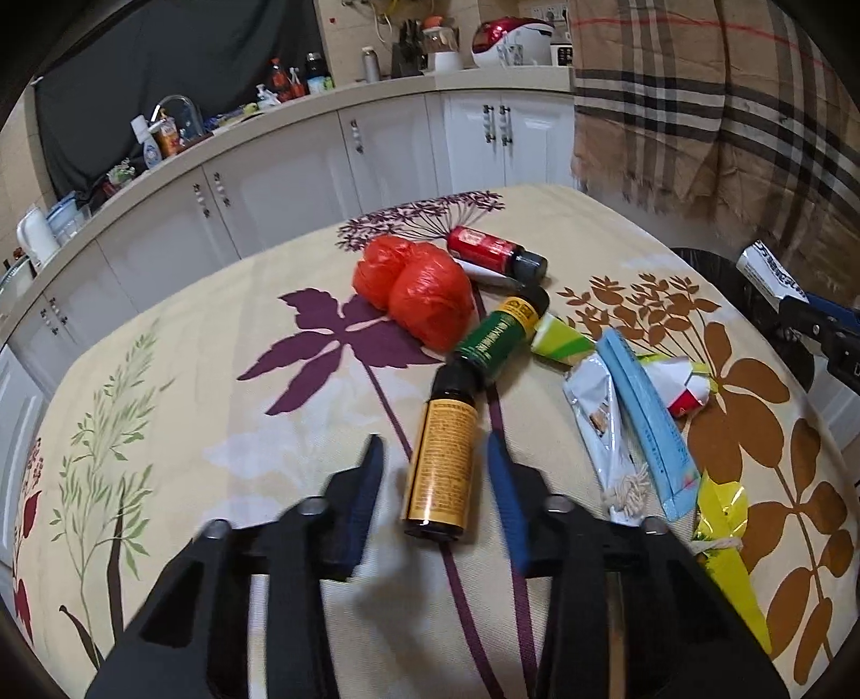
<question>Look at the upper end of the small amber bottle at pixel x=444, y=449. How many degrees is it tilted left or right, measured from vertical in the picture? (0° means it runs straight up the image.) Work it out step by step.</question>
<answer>Ends: upper x=457, y=358; lower x=429, y=540
Result: 9° right.</answer>
